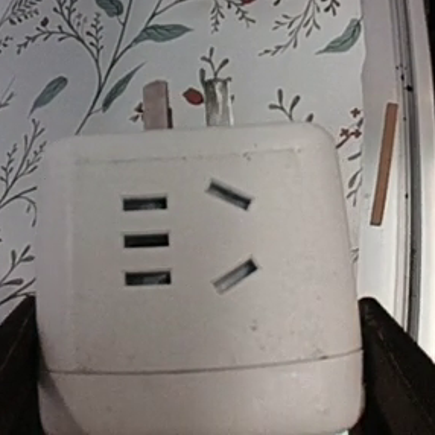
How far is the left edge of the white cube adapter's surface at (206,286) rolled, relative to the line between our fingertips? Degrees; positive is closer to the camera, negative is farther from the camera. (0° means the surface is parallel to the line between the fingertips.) -1
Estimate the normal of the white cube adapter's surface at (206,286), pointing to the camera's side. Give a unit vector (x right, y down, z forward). [0.01, -0.13, -0.99]
